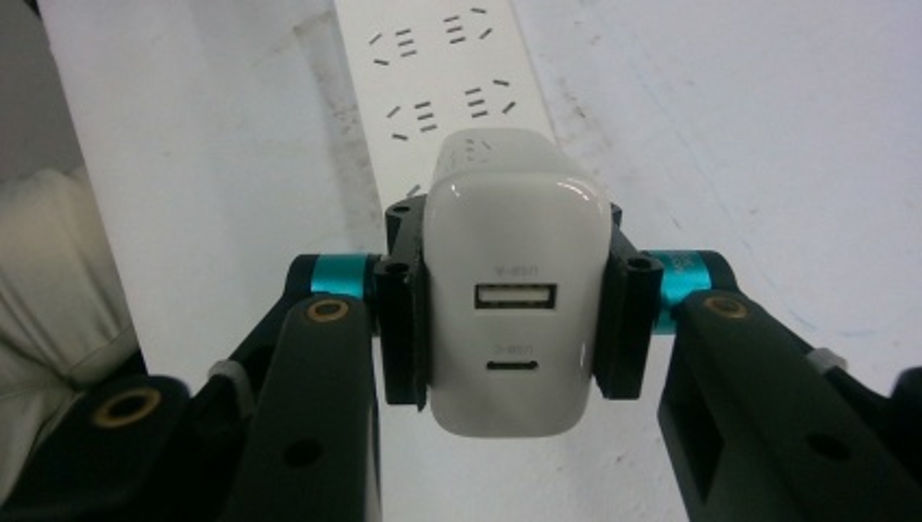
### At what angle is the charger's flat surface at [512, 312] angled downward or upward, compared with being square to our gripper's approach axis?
down by 7 degrees

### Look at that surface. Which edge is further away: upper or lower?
lower

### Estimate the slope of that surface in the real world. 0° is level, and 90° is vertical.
36 degrees

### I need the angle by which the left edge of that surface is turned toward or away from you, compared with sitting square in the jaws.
away by 5 degrees

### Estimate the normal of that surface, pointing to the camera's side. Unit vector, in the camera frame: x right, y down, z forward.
[-0.08, 0.42, -0.90]

